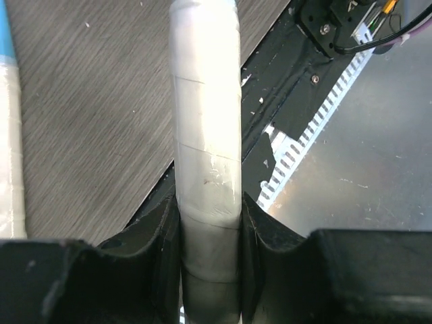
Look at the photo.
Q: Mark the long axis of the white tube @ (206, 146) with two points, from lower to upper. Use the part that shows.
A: (211, 283) and (200, 0)
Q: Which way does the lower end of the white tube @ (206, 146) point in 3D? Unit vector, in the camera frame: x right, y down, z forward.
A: x=0.03, y=0.98, z=0.18
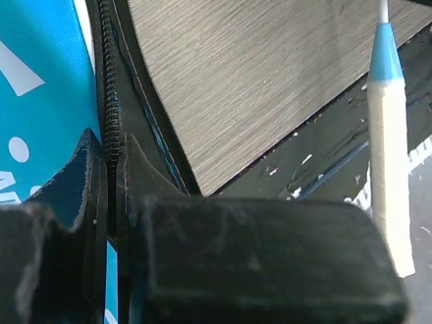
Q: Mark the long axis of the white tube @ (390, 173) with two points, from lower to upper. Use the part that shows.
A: (397, 275) and (383, 80)
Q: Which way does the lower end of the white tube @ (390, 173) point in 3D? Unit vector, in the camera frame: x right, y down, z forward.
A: x=0.12, y=0.92, z=0.38
